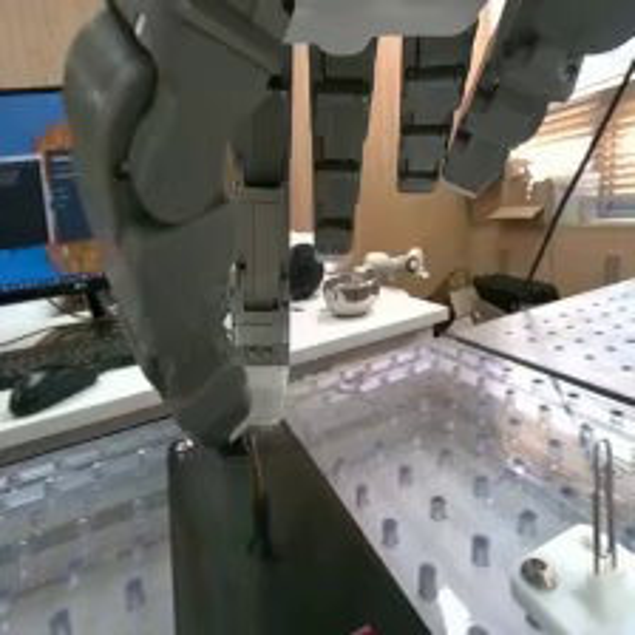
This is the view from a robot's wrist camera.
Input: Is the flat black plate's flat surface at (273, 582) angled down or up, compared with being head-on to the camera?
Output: Up
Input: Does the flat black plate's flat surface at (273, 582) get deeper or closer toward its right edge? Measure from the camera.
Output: Closer
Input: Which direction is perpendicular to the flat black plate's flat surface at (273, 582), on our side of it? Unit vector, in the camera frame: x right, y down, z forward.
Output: x=-0.10, y=-0.97, z=-0.20
